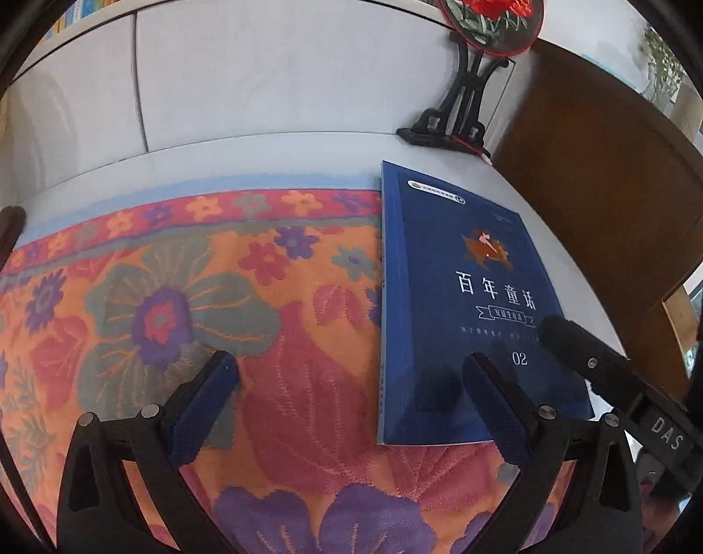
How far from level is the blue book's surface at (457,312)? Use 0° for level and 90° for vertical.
1 deg

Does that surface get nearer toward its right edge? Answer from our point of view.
nope

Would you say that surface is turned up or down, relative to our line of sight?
up

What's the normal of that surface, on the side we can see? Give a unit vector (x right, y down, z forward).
x=0.18, y=-0.61, z=-0.77

